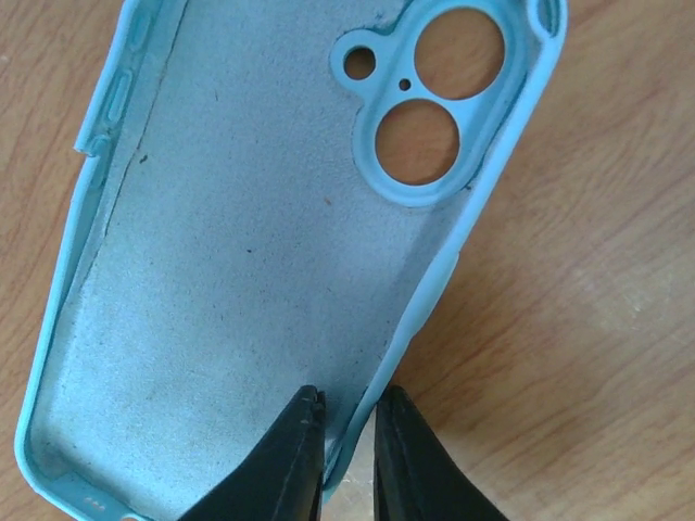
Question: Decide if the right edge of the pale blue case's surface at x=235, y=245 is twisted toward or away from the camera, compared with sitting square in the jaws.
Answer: toward the camera

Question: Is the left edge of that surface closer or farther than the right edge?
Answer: farther

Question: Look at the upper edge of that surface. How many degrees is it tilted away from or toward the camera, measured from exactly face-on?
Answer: 9° toward the camera

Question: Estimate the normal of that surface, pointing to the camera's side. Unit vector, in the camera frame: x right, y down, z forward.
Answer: x=-0.18, y=0.18, z=-0.97

